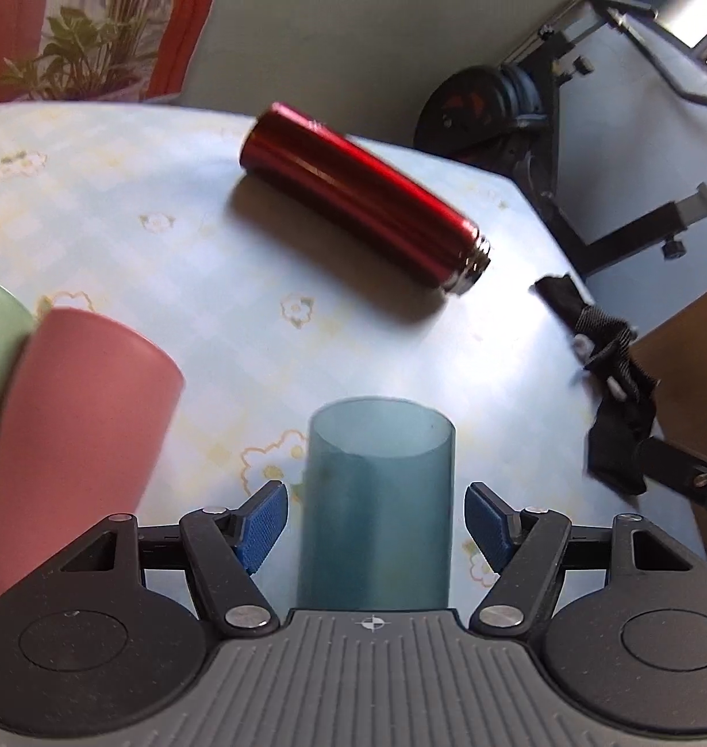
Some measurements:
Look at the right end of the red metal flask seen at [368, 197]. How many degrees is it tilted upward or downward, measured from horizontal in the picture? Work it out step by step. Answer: Ends: right [479, 276]; left [252, 127]
Result: down by 33°
